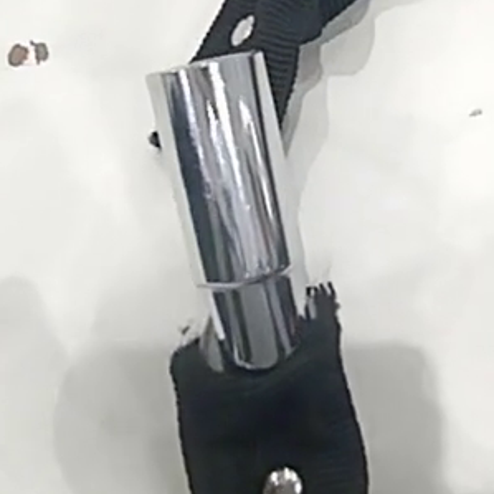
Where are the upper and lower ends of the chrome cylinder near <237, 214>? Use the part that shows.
<207, 59> and <267, 368>

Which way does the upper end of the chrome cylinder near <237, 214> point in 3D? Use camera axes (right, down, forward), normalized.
(-0.19, -0.98, -0.09)

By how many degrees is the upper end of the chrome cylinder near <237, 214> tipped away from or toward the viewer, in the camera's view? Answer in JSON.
{"direction": "toward", "degrees": 3}

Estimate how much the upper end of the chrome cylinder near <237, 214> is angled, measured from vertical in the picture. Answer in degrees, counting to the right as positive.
-11

